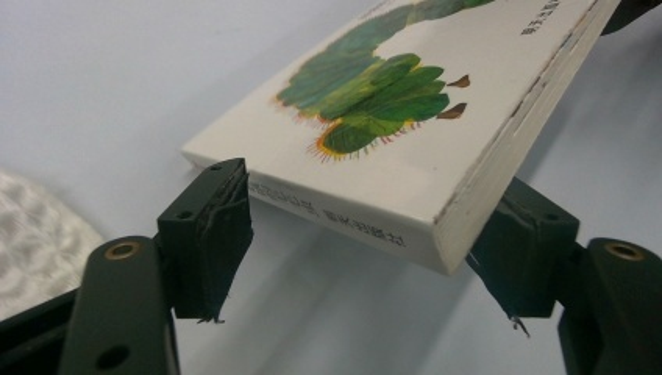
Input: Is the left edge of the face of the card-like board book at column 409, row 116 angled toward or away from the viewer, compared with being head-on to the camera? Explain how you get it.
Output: Normal (right, down, forward): (-0.35, -0.69, -0.63)
Result: Away
